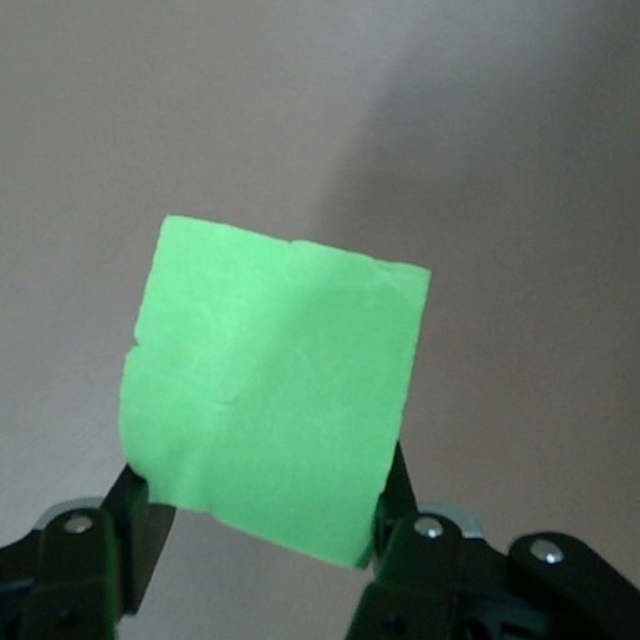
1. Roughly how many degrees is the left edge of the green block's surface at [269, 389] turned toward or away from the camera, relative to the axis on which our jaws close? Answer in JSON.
{"direction": "away", "degrees": 3}
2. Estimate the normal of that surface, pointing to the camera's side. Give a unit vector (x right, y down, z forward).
[-0.05, -0.12, -0.99]
